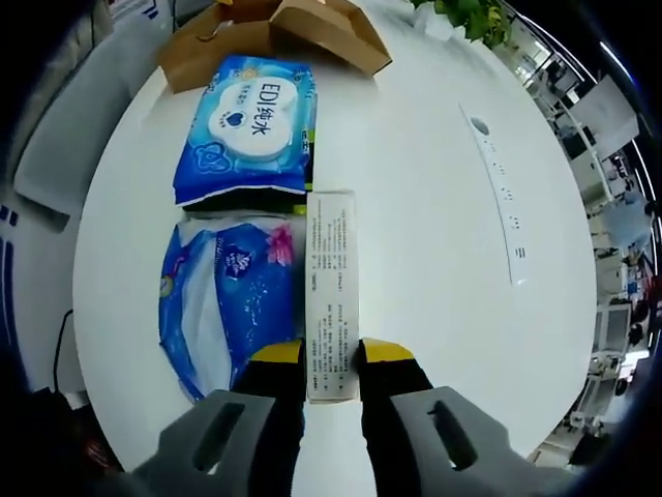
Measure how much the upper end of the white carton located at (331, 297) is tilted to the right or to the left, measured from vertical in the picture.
0 degrees

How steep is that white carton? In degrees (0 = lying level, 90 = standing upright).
3 degrees

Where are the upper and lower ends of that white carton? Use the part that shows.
(331, 192) and (332, 401)

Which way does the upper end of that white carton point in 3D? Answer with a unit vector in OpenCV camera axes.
x=0.00, y=-0.97, z=0.26

